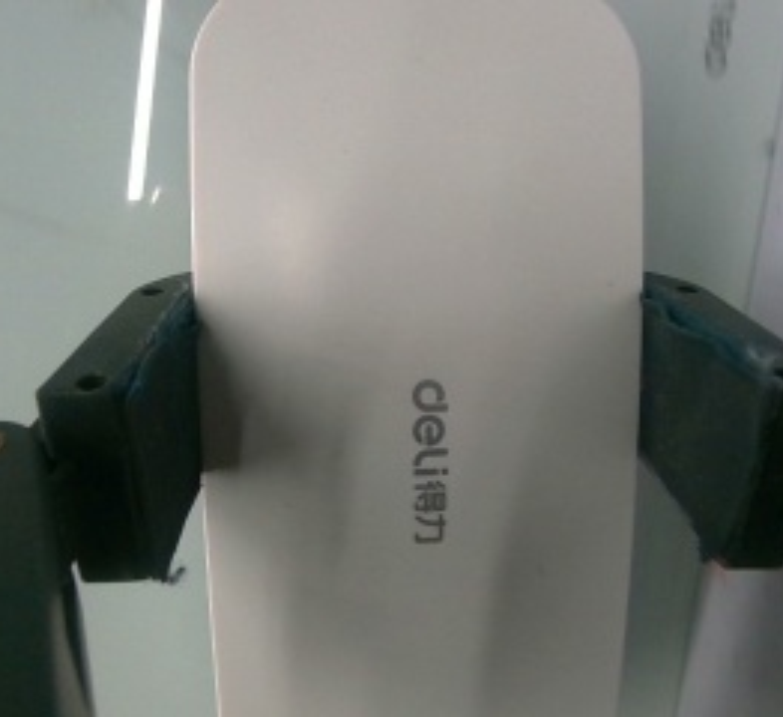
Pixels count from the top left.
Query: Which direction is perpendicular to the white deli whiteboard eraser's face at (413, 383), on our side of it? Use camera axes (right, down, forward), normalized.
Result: [0.03, 0.11, -0.99]
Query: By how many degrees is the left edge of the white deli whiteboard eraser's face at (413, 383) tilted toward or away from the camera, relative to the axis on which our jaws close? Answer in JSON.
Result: {"direction": "toward", "degrees": 1}
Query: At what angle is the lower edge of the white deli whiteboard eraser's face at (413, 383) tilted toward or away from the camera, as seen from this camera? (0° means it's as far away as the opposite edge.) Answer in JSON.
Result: {"direction": "away", "degrees": 8}
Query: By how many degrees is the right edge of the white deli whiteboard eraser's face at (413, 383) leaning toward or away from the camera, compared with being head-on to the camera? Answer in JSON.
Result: {"direction": "away", "degrees": 4}
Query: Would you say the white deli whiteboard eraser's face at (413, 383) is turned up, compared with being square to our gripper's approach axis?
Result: yep
